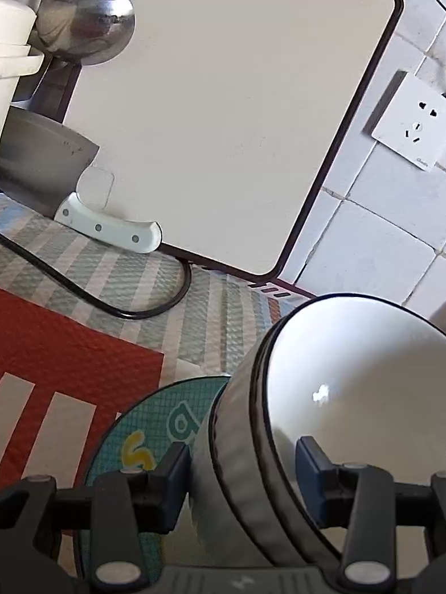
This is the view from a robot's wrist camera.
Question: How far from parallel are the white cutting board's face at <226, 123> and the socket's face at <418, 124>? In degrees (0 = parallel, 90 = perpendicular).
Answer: 7°

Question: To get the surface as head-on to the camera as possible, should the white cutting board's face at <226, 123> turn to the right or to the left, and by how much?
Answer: Turn it 2° to the left

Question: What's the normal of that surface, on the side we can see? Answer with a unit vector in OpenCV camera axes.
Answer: [0.03, 0.40, -0.92]

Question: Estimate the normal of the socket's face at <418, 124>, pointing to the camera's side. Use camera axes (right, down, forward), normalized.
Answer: [0.03, 0.50, -0.86]

